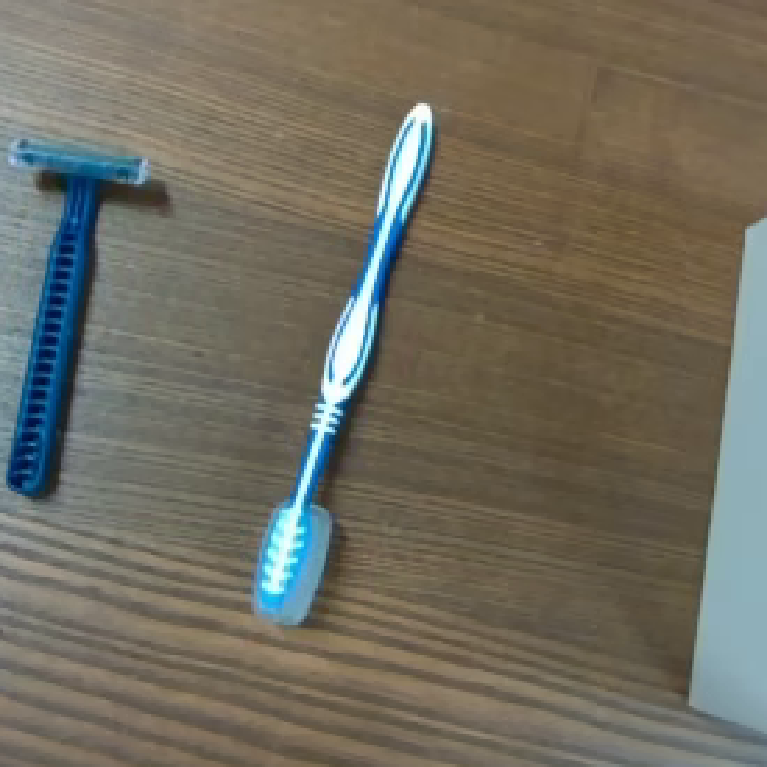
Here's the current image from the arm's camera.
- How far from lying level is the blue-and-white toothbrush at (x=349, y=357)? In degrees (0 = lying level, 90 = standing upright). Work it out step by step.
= Ends: upper (x=426, y=105); lower (x=268, y=620)
Axis, lower to upper (right, down, forward): (0.26, -0.91, 0.32)
Up: (0.18, -0.17, -0.97)
Result: 6°
